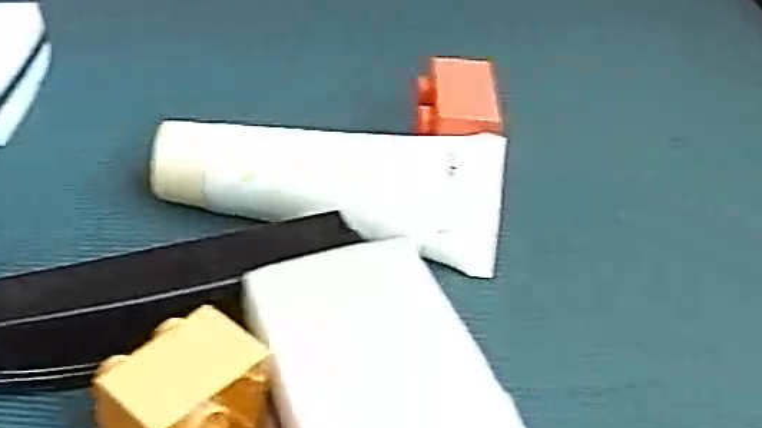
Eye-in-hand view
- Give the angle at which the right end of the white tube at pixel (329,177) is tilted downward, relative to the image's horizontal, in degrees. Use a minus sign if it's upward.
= 8
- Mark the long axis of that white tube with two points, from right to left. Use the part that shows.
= (503,204) and (151,155)
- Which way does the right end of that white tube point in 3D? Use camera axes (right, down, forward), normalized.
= [0.99, 0.13, 0.05]
